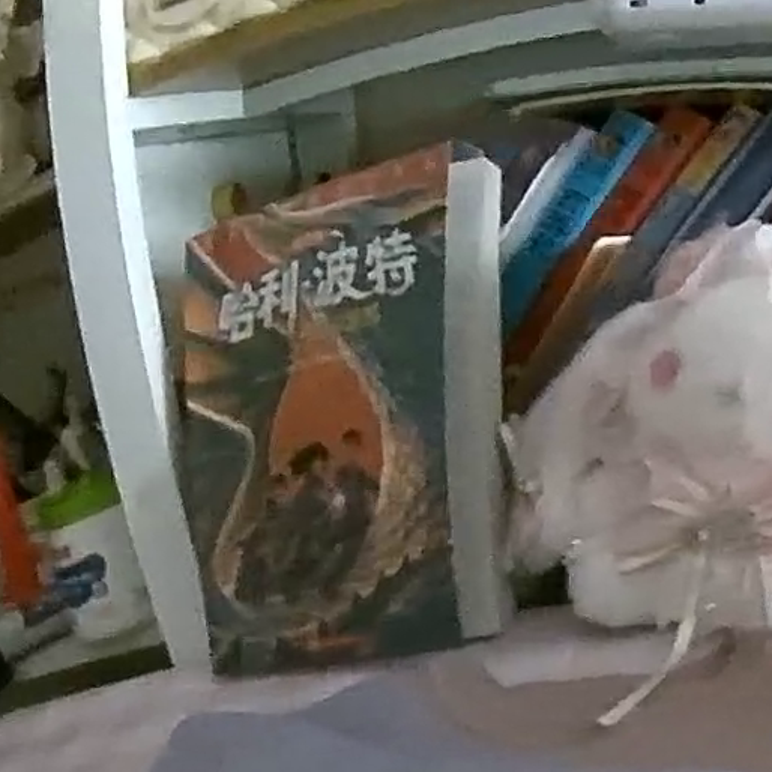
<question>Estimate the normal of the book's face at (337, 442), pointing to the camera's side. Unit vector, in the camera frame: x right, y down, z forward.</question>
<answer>x=-0.61, y=-0.01, z=-0.79</answer>
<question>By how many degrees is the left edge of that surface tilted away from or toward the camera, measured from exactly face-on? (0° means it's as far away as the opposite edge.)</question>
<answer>Away from the camera by 40°.</answer>
